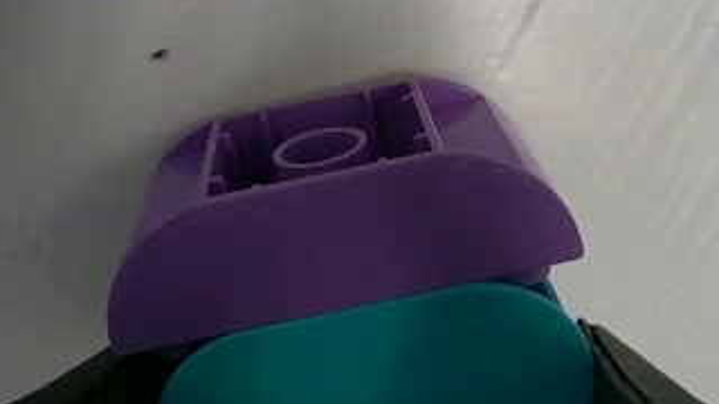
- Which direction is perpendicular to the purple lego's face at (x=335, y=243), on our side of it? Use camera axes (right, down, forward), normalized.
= [0.03, 0.40, -0.92]
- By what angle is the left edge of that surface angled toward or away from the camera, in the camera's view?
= Toward by 1 degree
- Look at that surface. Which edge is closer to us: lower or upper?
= Upper
